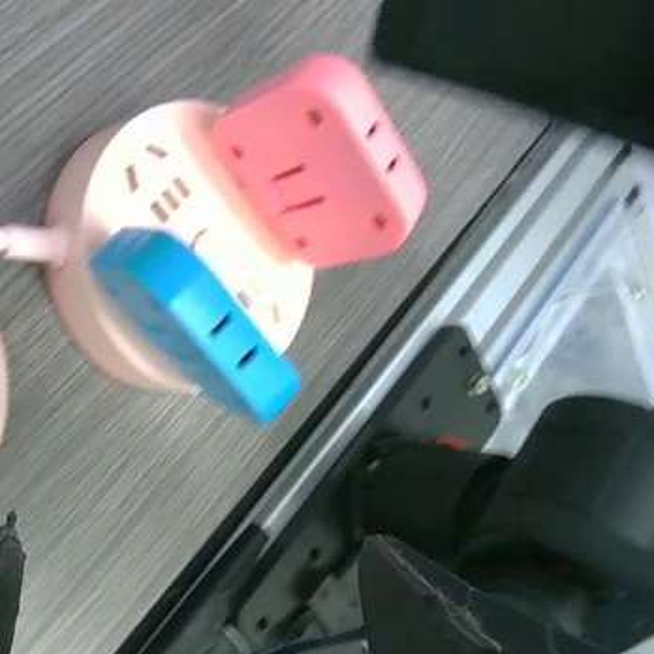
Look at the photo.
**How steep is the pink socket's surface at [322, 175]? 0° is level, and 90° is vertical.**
85 degrees.

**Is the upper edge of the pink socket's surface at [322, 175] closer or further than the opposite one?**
Closer.

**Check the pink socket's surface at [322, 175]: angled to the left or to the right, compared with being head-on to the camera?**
Left.

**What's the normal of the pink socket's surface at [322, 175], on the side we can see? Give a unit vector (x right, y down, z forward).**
[-0.44, 0.69, -0.58]

